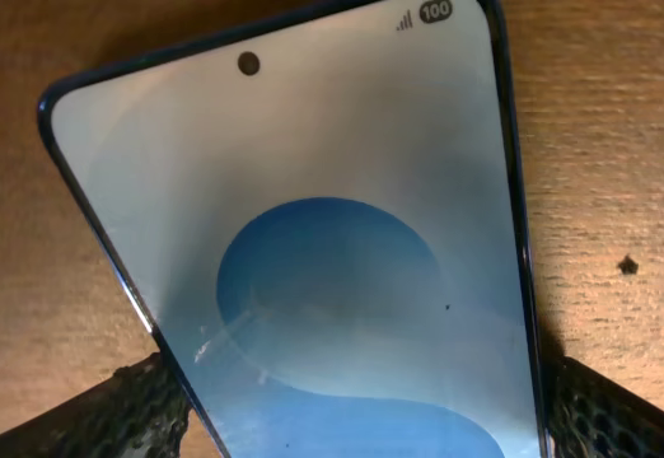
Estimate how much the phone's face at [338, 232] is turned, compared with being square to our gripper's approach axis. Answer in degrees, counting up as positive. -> 4
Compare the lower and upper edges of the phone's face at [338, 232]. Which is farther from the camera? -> lower
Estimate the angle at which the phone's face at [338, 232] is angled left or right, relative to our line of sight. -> 6° left
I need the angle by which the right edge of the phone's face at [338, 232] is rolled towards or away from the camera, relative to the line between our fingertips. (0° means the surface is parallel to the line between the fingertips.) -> 1° towards
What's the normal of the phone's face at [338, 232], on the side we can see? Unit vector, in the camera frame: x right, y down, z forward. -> [-0.11, 0.37, -0.92]
